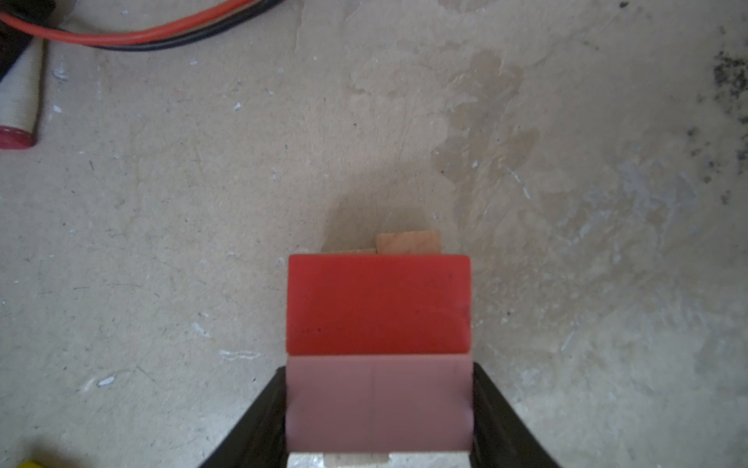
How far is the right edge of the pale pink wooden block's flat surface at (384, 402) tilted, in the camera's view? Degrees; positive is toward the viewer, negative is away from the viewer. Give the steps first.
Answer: Normal (right, down, forward): [0.03, -0.11, -0.99]
Result: -4
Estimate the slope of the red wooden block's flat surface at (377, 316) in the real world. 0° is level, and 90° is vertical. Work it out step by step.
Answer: Normal (right, down, forward): [0.02, -0.07, -1.00]
Up: [0.02, -0.03, -1.00]
Result: 2°
